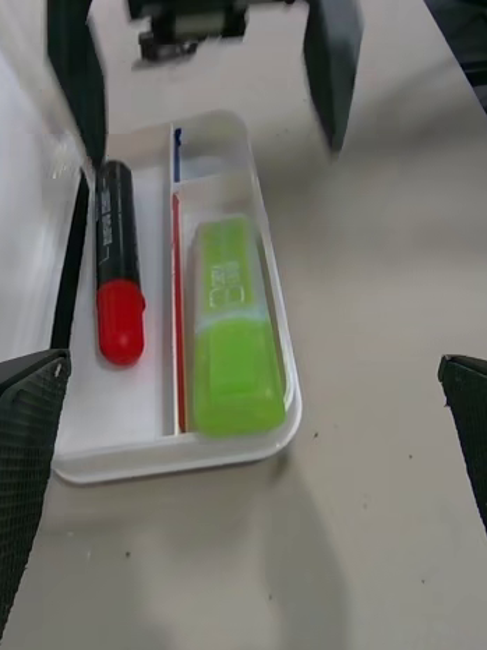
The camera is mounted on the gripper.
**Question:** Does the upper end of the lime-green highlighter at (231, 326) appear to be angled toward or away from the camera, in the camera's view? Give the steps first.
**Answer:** Ends: upper (224, 217); lower (238, 434)
Axis, lower to upper (right, down, forward): x=-0.06, y=-0.70, z=0.71
Result: Away.

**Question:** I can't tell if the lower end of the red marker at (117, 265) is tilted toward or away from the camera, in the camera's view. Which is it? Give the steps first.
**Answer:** Ends: lower (122, 366); upper (111, 161)
Axis, upper to lower (right, down, forward): x=0.18, y=0.76, z=-0.63
Result: Toward.

